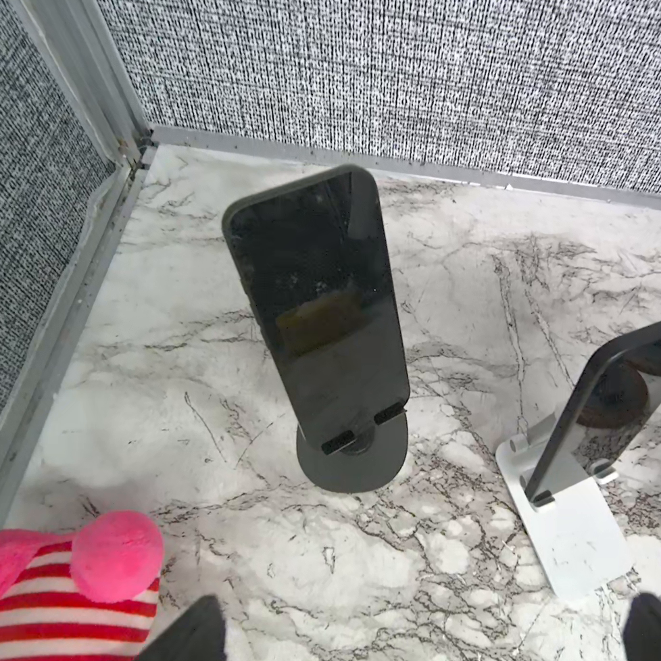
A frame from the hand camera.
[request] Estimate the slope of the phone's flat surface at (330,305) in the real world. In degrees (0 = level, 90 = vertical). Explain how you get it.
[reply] Normal (right, down, forward): x=0.39, y=0.48, z=-0.79
Up: x=-0.06, y=-0.50, z=-0.86
Result: 65 degrees
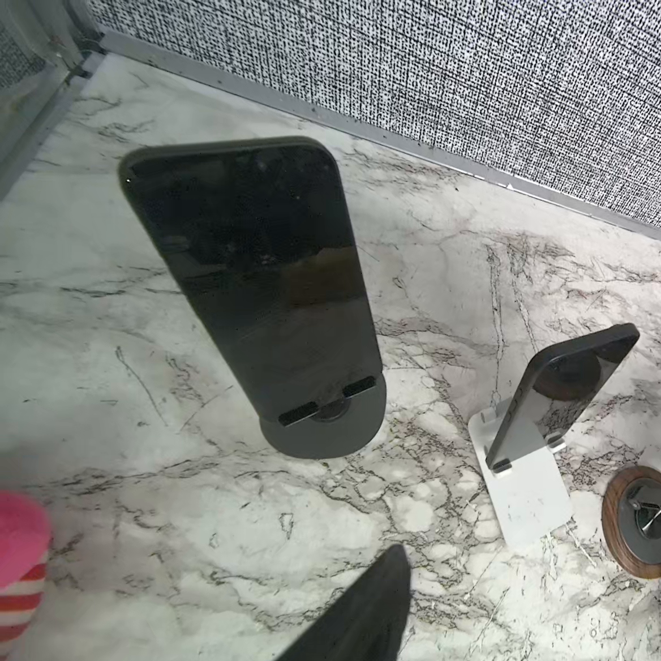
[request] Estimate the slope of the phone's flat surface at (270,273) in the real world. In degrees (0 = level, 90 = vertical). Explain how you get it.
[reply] Normal (right, down, forward): x=0.32, y=0.58, z=-0.75
Up: x=-0.07, y=-0.41, z=-0.91
Result: 65 degrees
